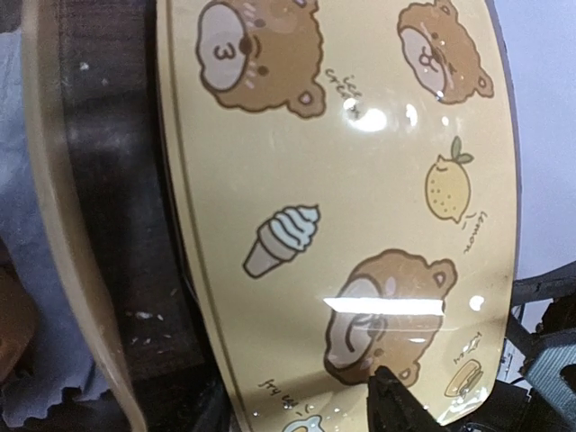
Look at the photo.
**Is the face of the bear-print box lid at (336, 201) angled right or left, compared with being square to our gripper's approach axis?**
right

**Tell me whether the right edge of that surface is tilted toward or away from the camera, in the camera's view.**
away from the camera

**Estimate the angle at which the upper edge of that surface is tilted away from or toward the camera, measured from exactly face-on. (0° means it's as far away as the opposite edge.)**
5° toward the camera

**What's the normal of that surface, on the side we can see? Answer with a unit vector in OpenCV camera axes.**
x=0.22, y=0.13, z=-0.97

